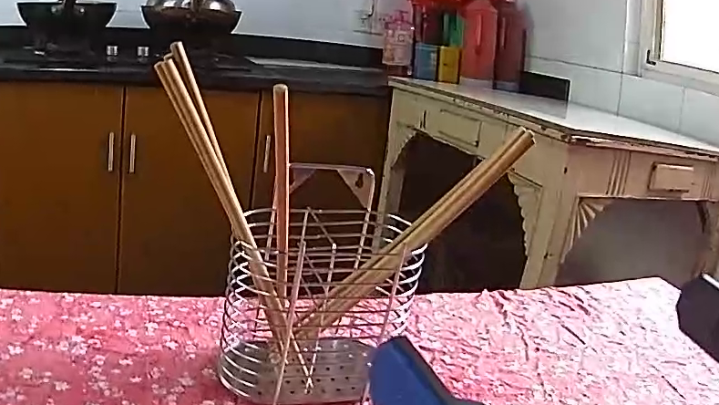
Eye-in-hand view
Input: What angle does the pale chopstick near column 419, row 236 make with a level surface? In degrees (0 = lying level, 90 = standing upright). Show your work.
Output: Ends: right column 529, row 131; left column 300, row 334
Axis, left to right (right, down, forward): (0.74, -0.65, -0.17)
Up: (0.17, -0.95, -0.27)
Result: 52 degrees
